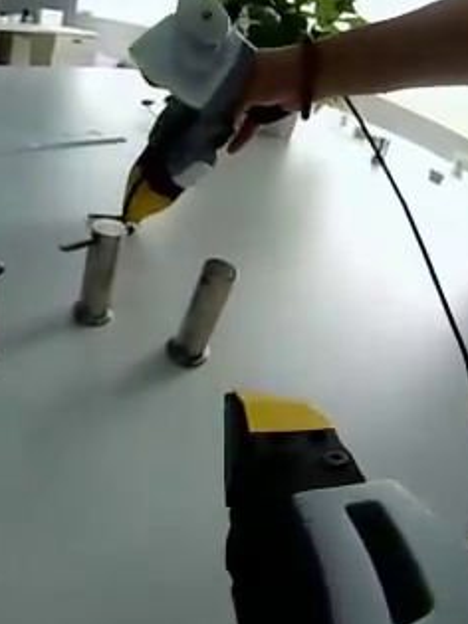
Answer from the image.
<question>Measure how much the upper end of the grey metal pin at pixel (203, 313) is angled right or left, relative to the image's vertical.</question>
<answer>23 deg right</answer>
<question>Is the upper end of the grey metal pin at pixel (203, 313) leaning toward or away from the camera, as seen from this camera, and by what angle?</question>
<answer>38 deg toward the camera</answer>
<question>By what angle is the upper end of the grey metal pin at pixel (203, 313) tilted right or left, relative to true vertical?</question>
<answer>0 deg</answer>
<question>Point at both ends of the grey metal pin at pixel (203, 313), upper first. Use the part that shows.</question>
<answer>(224, 260) and (181, 365)</answer>
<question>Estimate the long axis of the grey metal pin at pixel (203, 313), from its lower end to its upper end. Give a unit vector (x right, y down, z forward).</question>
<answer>[0.33, -0.74, -0.59]</answer>
